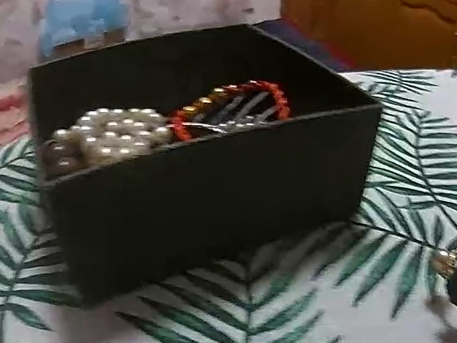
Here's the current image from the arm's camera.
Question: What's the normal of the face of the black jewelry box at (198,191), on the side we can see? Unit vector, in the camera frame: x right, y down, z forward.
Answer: [0.41, 0.52, -0.75]

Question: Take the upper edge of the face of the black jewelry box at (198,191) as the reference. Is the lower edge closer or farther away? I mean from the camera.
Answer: Farther away

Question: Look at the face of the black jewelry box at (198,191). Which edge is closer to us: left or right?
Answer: Left

